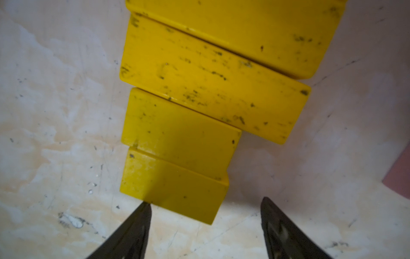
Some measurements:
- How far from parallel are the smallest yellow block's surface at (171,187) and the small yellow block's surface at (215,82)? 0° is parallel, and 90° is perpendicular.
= 1 degree
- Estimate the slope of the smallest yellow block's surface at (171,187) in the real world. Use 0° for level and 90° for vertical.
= 1 degree
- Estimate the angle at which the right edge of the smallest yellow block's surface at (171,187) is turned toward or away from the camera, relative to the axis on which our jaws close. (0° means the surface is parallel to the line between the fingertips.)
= toward the camera by 2 degrees
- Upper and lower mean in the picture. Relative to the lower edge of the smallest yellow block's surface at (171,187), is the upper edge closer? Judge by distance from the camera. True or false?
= true
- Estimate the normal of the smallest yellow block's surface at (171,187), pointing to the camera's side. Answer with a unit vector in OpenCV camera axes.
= [-0.04, 0.25, -0.97]
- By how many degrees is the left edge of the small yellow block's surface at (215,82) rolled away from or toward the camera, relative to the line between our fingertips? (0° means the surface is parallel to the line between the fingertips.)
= away from the camera by 3 degrees
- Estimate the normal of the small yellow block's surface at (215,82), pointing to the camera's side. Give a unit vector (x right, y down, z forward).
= [-0.05, 0.26, -0.96]
